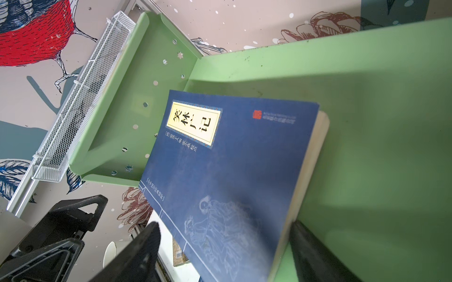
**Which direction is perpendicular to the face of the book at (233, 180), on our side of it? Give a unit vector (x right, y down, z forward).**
[-0.66, -0.21, -0.72]

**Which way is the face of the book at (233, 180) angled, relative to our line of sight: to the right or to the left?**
to the left

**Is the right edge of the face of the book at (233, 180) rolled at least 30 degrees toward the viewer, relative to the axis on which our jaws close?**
yes

